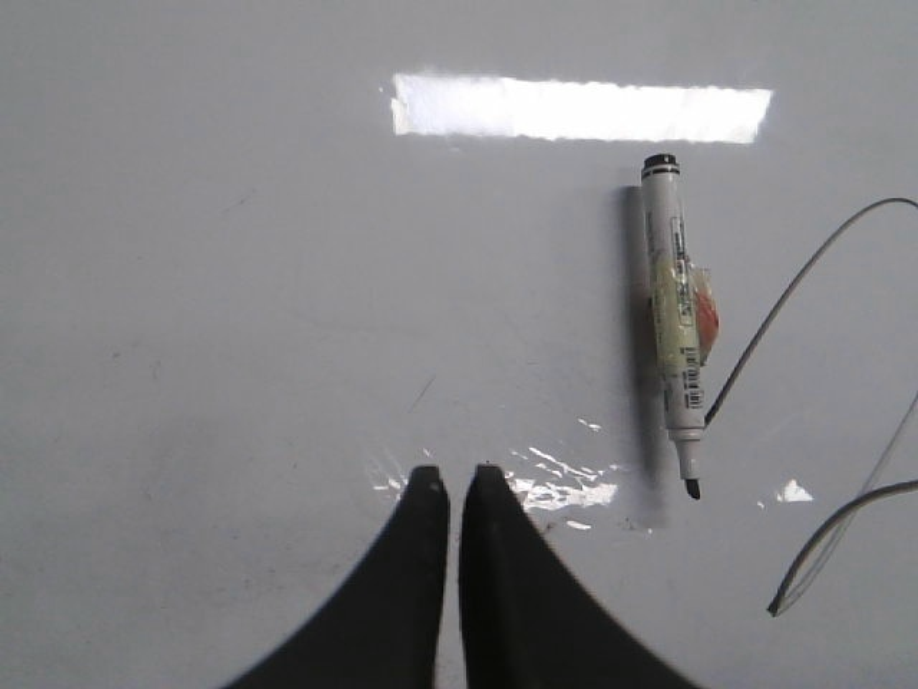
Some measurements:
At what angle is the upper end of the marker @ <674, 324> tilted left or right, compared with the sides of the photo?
left by 6 degrees
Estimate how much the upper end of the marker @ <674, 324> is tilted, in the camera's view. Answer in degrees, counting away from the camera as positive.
8
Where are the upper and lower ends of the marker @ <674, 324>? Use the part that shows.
<658, 154> and <692, 498>
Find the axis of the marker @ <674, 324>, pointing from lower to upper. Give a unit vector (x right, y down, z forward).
x=-0.04, y=-0.99, z=0.13
